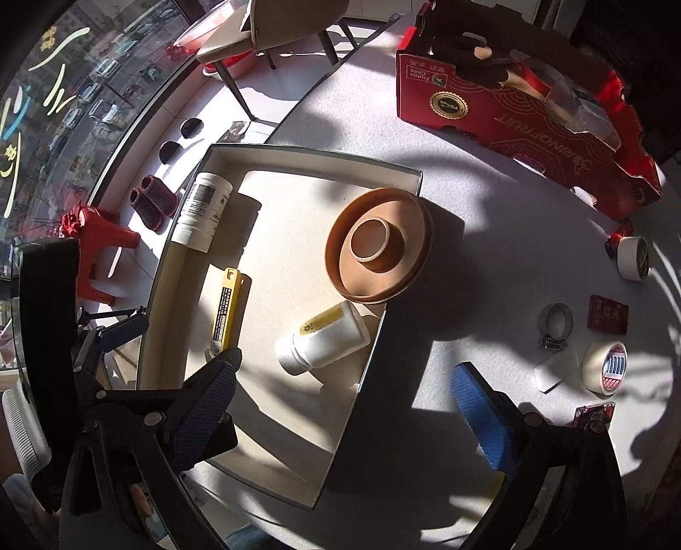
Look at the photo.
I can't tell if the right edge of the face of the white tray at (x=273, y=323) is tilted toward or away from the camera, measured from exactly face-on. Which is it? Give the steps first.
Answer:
Normal (right, down, forward): [-0.15, -0.16, -0.98]
Result: toward
